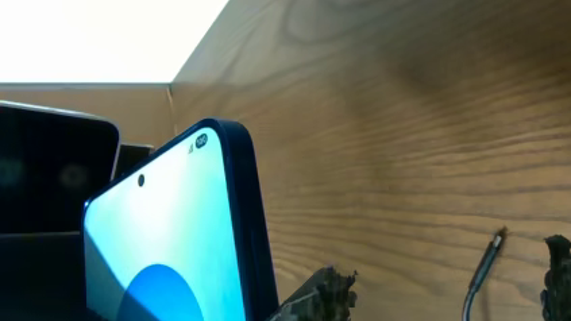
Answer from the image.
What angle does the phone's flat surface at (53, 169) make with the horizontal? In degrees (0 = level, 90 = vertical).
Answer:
75 degrees
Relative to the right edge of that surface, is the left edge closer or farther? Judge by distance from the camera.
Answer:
closer
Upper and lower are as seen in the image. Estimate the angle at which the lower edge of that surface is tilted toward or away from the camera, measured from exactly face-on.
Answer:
away by 6 degrees
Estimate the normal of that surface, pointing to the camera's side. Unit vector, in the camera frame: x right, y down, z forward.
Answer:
(0.63, 0.08, -0.77)
